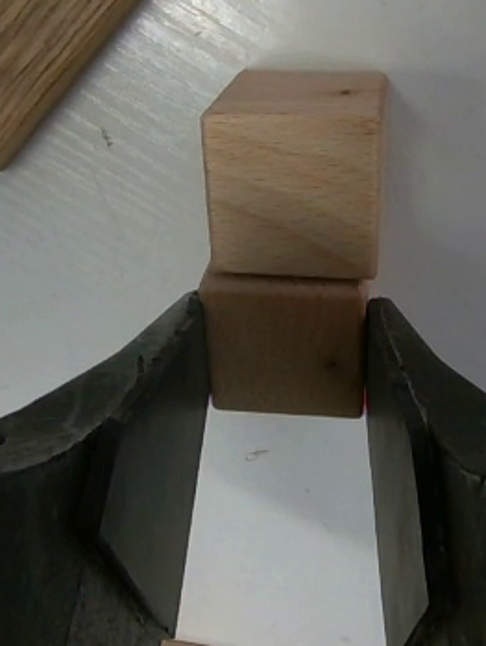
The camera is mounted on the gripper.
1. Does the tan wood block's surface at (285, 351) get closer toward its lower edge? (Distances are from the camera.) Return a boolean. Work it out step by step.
Normal (right, down, forward): (-0.22, 0.53, -0.82)
Result: False
